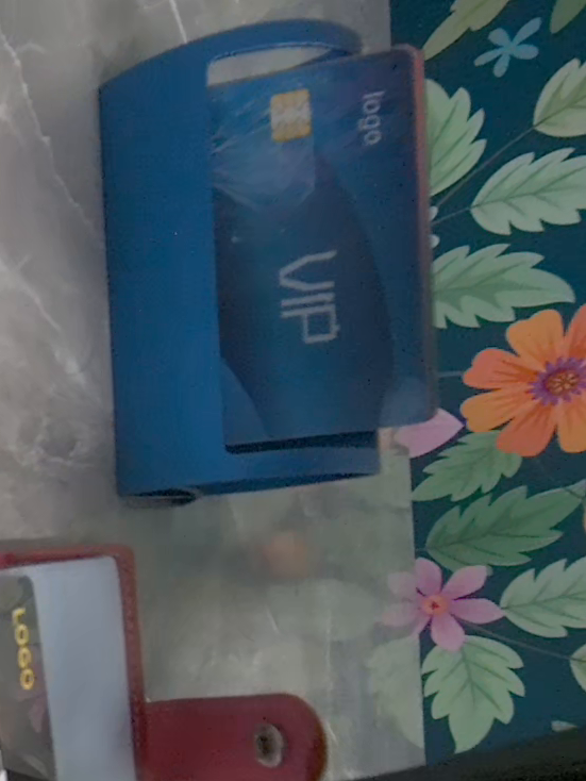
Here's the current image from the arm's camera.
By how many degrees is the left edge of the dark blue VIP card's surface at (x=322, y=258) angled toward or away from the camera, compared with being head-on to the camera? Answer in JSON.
{"direction": "toward", "degrees": 28}
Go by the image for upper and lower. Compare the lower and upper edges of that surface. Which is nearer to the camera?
lower
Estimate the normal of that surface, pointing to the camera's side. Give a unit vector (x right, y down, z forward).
x=0.45, y=-0.21, z=-0.87
